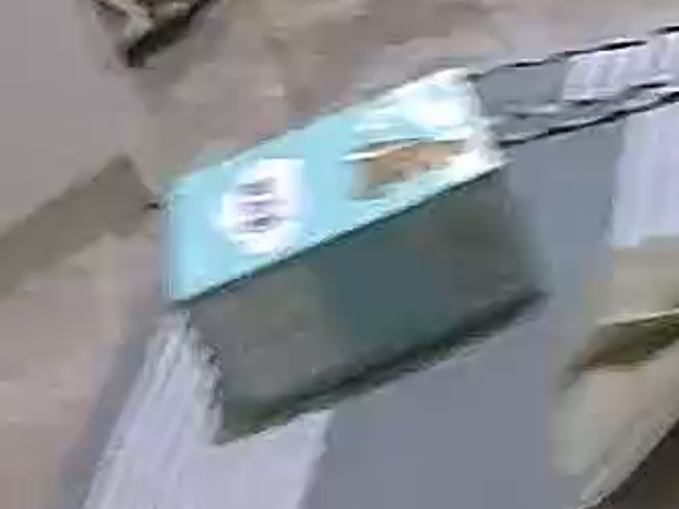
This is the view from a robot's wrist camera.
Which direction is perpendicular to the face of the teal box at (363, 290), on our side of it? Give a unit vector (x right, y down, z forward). x=0.07, y=0.48, z=-0.87
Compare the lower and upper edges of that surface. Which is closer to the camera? The upper edge
